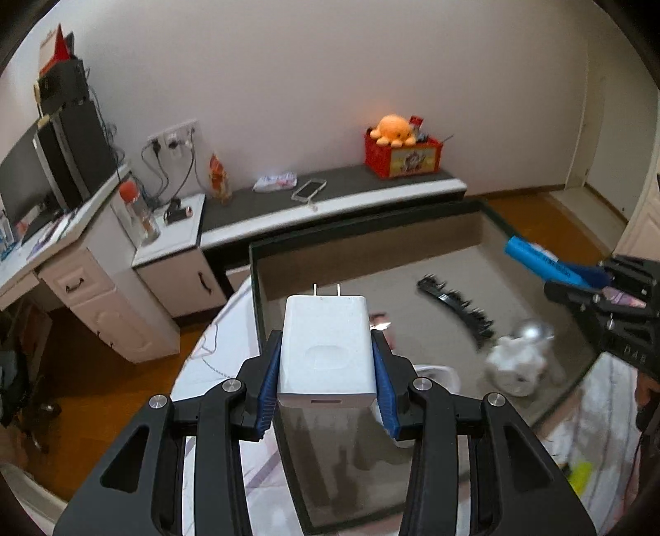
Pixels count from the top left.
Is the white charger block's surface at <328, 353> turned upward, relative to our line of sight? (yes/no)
yes
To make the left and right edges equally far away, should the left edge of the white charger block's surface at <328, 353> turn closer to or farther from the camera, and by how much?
turn it 3 degrees farther from the camera
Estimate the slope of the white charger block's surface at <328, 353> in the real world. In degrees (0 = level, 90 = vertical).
7 degrees
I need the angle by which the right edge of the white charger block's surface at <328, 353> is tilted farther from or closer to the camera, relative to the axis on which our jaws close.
1 degree farther from the camera
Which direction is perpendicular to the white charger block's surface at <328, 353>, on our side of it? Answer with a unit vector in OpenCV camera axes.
(0.05, -0.73, -0.69)
